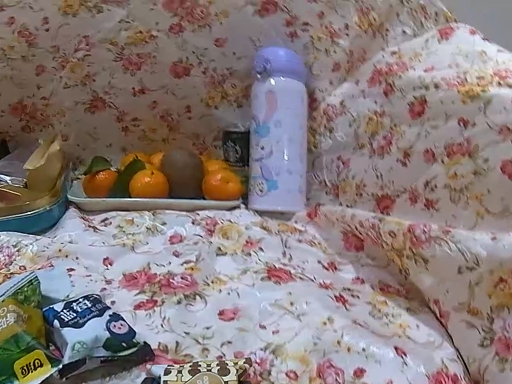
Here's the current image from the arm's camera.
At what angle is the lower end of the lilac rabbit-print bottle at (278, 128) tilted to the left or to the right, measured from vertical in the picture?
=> 0°.
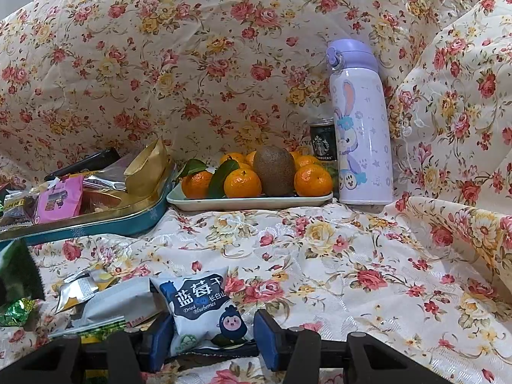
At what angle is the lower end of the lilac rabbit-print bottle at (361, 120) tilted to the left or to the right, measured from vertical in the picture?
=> 6° right.
